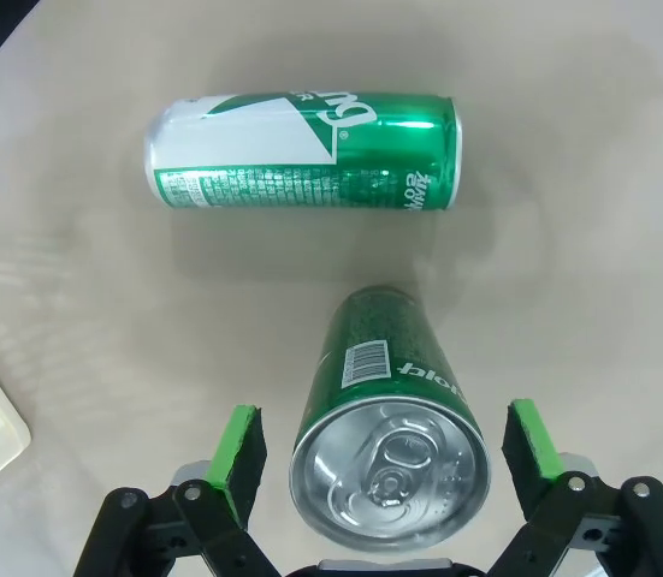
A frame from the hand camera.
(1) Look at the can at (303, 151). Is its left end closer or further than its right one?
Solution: Further
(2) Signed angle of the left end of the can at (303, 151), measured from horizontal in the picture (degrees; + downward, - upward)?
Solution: 0
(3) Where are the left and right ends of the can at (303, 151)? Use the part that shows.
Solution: (144, 158) and (461, 156)
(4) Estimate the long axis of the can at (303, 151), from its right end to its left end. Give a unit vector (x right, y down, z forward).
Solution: x=-0.99, y=-0.04, z=0.10
